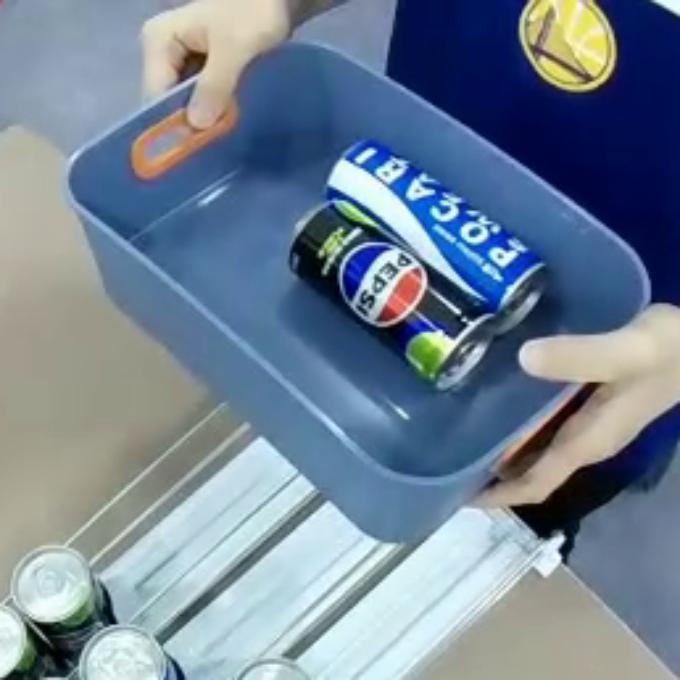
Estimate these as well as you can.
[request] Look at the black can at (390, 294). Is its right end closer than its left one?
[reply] yes
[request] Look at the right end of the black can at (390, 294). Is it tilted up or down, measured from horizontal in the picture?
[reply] down
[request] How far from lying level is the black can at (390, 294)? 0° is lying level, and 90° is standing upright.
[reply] 3°
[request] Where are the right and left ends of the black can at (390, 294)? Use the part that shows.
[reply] (479, 363) and (298, 228)
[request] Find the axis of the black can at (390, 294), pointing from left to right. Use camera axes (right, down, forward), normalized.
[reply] x=0.75, y=0.59, z=-0.30
